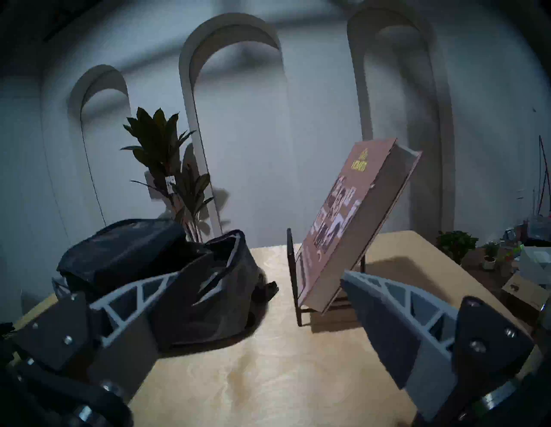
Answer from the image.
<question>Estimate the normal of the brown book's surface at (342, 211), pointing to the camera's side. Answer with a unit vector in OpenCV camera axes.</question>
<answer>(-0.91, -0.40, -0.07)</answer>
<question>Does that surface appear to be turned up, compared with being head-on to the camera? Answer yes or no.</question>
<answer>Yes.</answer>
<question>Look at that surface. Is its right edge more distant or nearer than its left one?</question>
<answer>Nearer.</answer>
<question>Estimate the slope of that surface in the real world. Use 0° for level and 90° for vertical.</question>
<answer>57 deg.</answer>
